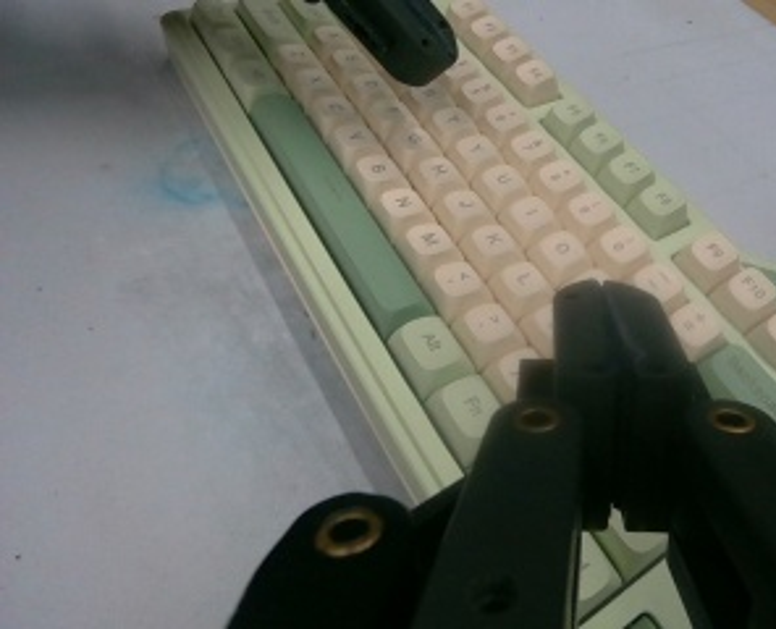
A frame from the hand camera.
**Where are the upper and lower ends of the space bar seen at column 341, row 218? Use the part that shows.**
column 264, row 96 and column 408, row 326

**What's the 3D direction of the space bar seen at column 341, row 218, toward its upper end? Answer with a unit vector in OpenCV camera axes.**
[-0.43, -0.72, 0.54]

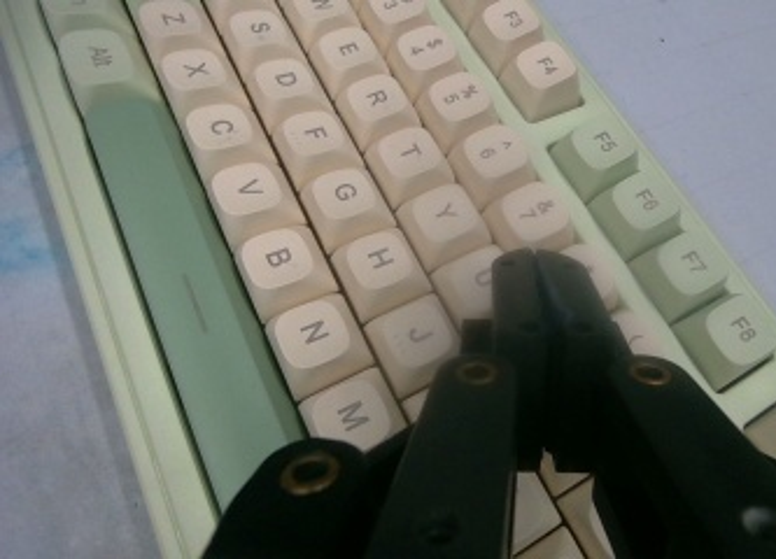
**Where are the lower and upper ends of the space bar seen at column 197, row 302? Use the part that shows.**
column 269, row 484 and column 117, row 102

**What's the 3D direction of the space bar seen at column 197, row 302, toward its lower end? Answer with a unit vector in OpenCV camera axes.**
[0.43, 0.82, -0.37]

